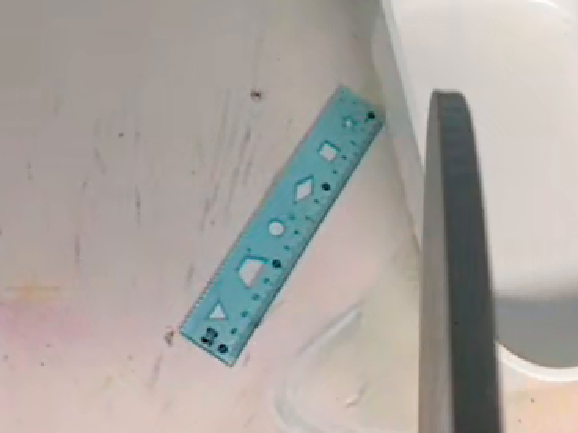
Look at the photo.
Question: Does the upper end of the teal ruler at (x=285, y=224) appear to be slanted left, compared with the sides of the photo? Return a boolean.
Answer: False

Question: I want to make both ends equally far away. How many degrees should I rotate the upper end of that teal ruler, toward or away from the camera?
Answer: Turn it toward the camera by 24 deg.

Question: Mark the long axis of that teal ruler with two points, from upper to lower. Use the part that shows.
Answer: (x=364, y=100) and (x=204, y=352)

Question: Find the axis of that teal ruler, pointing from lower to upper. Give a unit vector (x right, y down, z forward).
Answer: [0.51, -0.76, 0.41]

